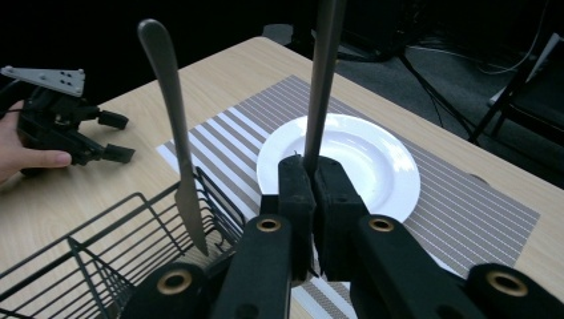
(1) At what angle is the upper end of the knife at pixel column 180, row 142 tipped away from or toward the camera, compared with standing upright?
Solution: 11 degrees away from the camera
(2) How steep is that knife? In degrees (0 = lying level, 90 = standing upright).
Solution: 75 degrees
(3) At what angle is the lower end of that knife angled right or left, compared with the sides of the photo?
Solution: 8 degrees right
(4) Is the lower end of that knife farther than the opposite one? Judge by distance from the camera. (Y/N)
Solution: Y
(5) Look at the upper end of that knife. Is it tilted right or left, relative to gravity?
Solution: right
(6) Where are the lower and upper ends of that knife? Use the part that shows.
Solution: column 197, row 257 and column 162, row 18
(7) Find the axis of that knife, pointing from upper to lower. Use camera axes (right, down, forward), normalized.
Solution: [-0.07, 0.82, 0.56]
